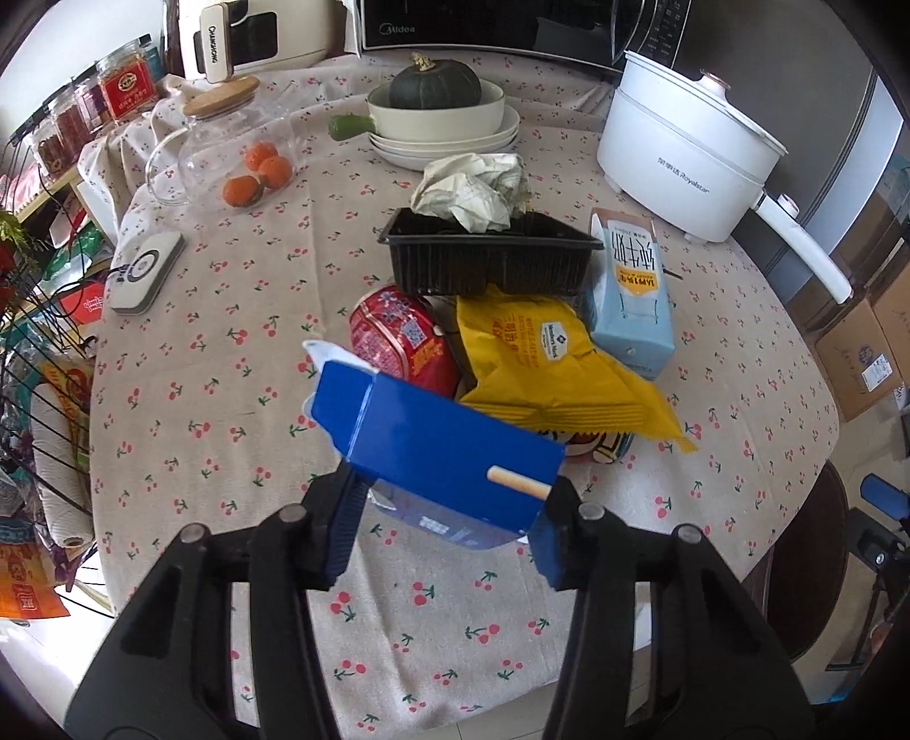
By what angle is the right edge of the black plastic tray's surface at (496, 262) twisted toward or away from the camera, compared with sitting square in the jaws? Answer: 1° away
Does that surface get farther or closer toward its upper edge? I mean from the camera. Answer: closer
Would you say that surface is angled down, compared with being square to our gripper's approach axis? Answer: yes
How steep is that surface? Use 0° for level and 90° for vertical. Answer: 64°
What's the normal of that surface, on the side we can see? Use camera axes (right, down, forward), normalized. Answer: (0.05, 0.60, -0.80)
